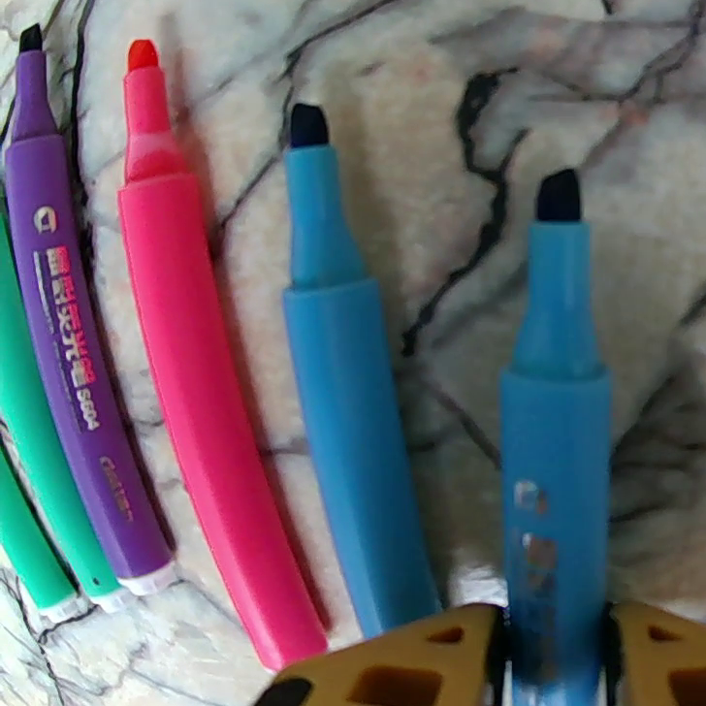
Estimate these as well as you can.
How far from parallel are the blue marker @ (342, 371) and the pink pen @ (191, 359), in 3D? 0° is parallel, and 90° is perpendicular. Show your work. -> Ends: upper (305, 103); lower (407, 630)
Axis, lower to upper (right, down, forward): (-0.17, -0.97, -0.18)
Other ends: upper (144, 39); lower (304, 661)
Other axis, lower to upper: (-0.22, -0.96, -0.18)
Result: 3°
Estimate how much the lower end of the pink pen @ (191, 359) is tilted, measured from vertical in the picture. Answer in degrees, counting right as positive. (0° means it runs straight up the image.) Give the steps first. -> Ends: lower (304, 661); upper (144, 39)
Result: 14
